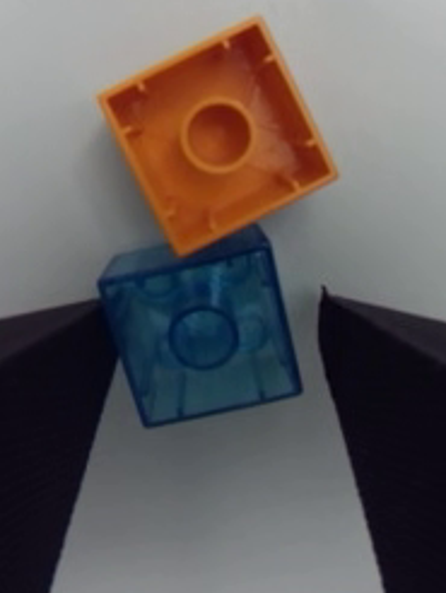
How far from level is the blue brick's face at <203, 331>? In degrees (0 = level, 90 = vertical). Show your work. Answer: Normal (right, down, forward): (-0.01, 0.32, -0.95)
Up: (0.04, 0.32, -0.95)
Result: 3 degrees.
